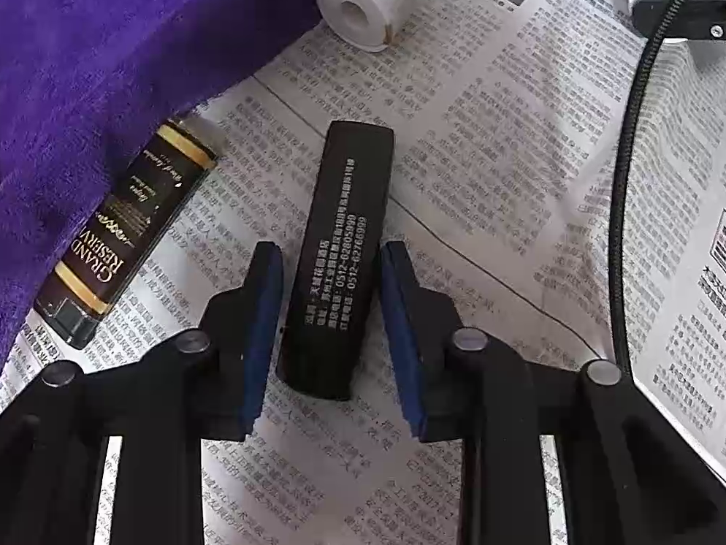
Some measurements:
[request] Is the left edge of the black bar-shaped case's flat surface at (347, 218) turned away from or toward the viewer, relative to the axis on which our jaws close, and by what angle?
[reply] 0 degrees
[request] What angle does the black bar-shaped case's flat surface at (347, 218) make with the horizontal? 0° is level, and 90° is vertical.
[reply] 3 degrees
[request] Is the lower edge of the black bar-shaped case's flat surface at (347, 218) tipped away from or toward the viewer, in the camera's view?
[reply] toward the viewer
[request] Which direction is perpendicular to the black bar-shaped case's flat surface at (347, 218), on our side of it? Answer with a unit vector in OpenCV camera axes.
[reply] (0.09, -0.17, -0.98)
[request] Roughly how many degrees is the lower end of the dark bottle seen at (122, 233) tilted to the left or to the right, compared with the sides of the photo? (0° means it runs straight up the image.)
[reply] 36 degrees to the left
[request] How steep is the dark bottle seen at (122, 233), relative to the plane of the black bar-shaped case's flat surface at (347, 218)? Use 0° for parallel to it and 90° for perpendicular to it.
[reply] 2 degrees
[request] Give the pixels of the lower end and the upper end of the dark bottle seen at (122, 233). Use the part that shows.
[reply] (53, 332) and (197, 136)
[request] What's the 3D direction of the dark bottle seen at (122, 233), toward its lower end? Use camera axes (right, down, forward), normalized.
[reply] (-0.53, 0.83, -0.15)
